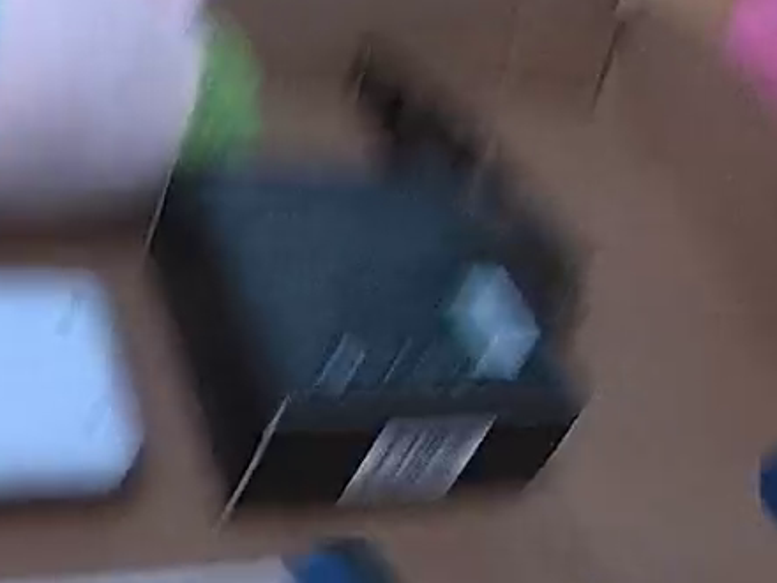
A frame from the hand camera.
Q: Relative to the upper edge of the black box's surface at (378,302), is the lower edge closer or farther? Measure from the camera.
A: Closer.
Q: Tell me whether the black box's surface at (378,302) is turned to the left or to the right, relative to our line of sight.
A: To the right.
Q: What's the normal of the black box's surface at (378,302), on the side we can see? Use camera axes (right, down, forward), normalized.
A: x=0.38, y=-0.71, z=-0.60
